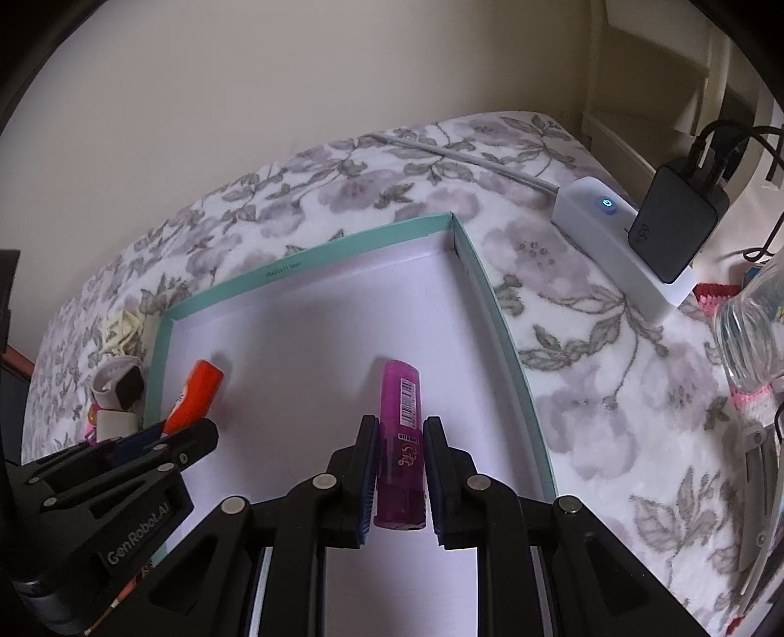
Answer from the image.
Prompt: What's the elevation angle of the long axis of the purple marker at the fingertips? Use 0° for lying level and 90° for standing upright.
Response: 22 degrees

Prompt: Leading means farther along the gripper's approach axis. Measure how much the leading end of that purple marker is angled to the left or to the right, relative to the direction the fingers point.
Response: 0 degrees

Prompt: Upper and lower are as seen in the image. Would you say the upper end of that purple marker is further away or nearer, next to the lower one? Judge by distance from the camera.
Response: further away

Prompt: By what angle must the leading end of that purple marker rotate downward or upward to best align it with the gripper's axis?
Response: turn it downward by 28 degrees

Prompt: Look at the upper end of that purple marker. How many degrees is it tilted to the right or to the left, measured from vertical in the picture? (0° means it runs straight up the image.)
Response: to the left by 1 degree

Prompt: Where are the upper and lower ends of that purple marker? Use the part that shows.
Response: <399, 360> and <401, 530>

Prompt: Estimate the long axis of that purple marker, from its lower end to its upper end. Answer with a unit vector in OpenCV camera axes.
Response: [0.01, -0.61, 0.80]

